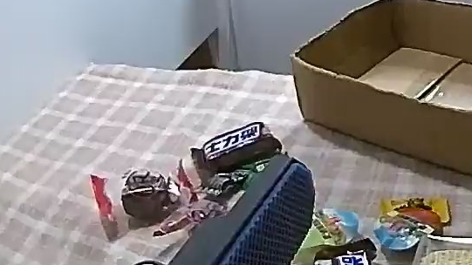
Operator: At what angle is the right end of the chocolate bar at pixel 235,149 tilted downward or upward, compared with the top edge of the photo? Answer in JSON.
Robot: {"direction": "up", "degrees": 21}
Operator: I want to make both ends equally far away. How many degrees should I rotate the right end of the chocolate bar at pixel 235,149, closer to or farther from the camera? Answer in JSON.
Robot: {"turn": "closer", "degrees": 2}
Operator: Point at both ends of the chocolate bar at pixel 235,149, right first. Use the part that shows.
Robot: 276,133 and 194,164
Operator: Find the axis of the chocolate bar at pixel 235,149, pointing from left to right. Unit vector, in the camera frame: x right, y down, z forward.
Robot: [0.93, -0.35, 0.05]
